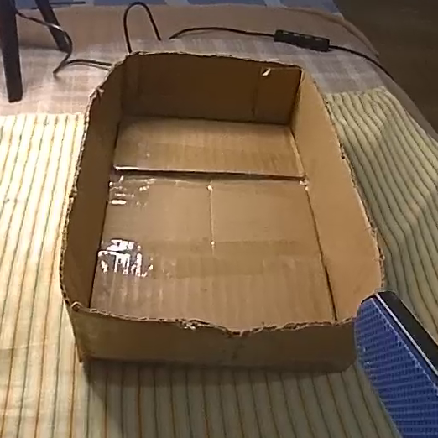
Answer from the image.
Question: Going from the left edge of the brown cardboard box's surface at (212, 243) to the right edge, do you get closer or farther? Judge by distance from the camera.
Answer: farther

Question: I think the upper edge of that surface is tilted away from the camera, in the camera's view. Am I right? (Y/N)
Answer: Y

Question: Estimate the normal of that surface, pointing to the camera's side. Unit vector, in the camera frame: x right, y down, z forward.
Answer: [0.12, -0.70, -0.71]

